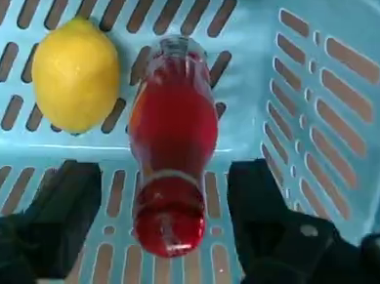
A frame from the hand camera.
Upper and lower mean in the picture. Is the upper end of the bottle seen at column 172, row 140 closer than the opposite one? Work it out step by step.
Ends: upper column 175, row 36; lower column 169, row 257
Axis, lower to upper (right, down, forward): x=-0.02, y=-0.64, z=0.77
Result: no

